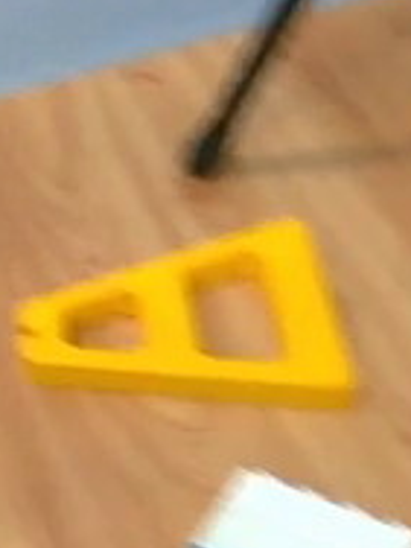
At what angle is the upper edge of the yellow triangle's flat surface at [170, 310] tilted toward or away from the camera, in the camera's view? 43 degrees away
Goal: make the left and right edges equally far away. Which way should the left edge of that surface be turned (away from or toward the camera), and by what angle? turn it 2 degrees away from the camera
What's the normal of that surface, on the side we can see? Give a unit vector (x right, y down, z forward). x=0.04, y=-0.70, z=-0.71
